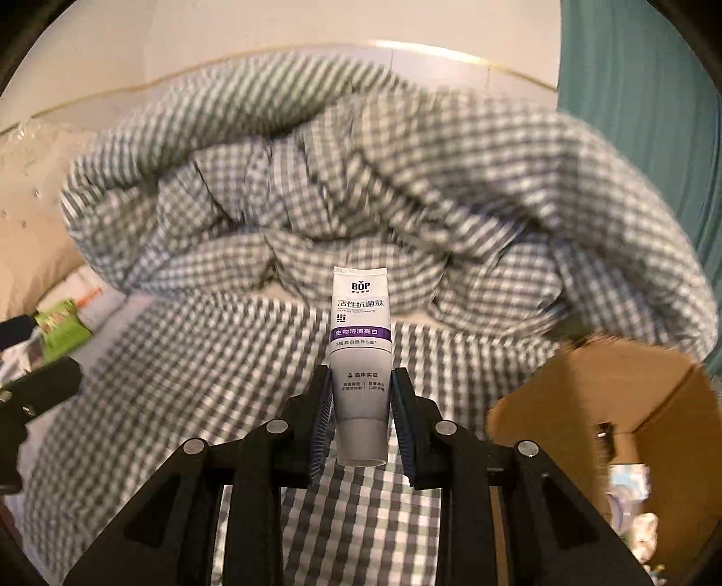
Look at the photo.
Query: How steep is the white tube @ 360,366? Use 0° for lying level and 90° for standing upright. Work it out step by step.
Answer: Ends: upper 358,266; lower 362,466
Axis, lower to upper (right, down, forward): (-0.02, -0.82, 0.58)
Up: (0.07, -0.81, -0.58)
Result: 19 degrees
